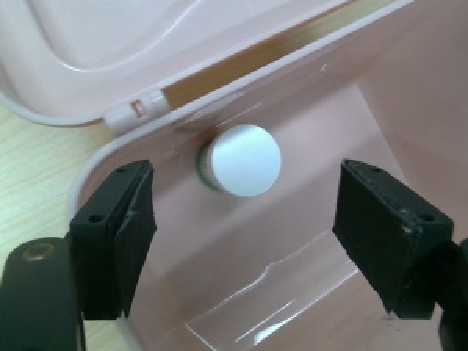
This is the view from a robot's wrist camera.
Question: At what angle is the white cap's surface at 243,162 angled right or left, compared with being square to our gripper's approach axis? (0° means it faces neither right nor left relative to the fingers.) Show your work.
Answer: Normal (right, down, forward): x=0.26, y=-0.02, z=-0.96
Fingers: x=-0.06, y=-0.34, z=0.94
Result: 12° right

